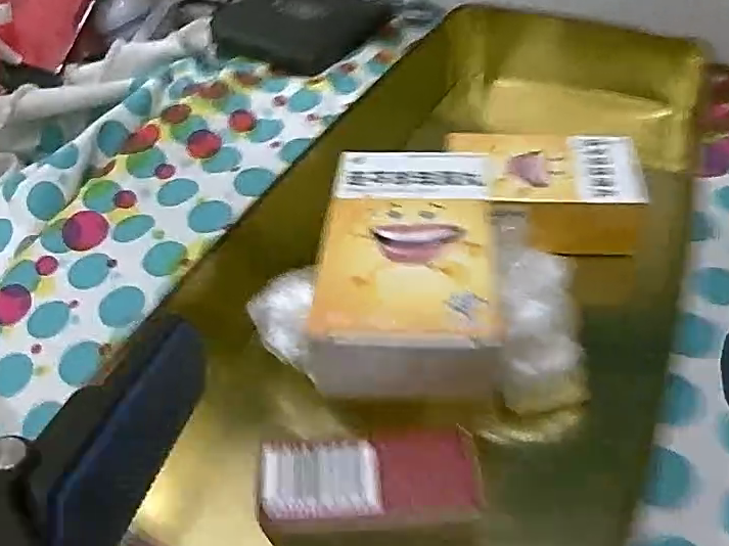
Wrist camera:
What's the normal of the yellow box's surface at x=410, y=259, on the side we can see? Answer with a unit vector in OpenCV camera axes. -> x=-0.08, y=-0.69, z=-0.71
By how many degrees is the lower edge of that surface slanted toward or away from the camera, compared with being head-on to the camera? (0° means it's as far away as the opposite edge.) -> Toward by 45°
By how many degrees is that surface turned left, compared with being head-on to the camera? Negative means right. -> 2
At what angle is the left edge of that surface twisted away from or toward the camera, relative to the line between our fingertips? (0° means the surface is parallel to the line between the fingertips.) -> 0°
